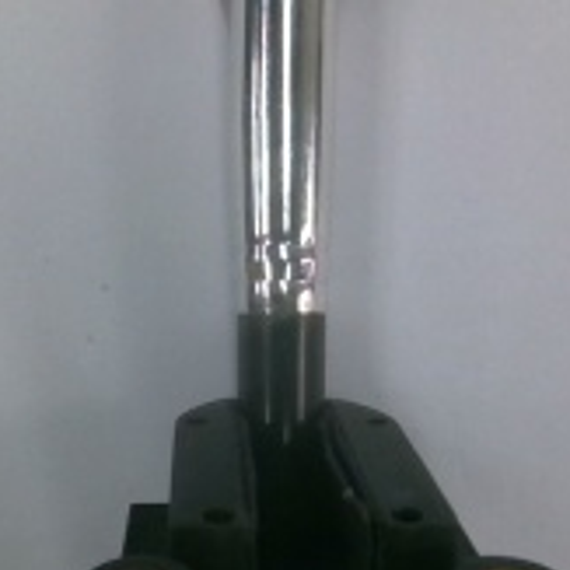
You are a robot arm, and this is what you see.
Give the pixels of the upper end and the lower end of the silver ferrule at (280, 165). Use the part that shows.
(280, 0) and (281, 313)
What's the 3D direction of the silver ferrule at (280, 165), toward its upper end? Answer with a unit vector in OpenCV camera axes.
(-0.01, -0.99, 0.15)
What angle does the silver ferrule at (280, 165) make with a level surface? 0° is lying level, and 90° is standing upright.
2°
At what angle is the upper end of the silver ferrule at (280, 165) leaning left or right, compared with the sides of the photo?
0°
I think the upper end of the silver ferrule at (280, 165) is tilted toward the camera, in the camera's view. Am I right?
no
